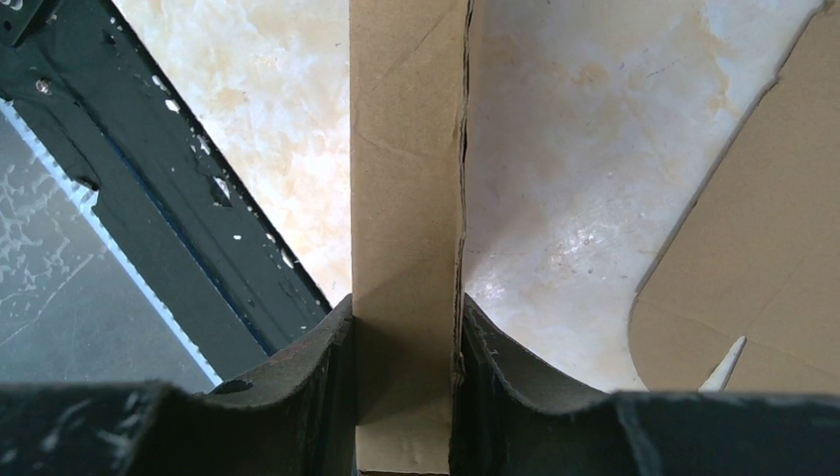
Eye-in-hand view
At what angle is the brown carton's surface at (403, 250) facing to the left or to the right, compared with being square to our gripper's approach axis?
8 degrees left
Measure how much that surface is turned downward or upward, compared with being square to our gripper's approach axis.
37 degrees up
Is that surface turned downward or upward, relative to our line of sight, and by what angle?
14 degrees down
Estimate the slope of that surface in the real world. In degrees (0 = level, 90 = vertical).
9 degrees
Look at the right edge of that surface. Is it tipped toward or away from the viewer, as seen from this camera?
toward
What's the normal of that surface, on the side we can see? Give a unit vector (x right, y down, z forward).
x=-0.10, y=0.20, z=-0.97
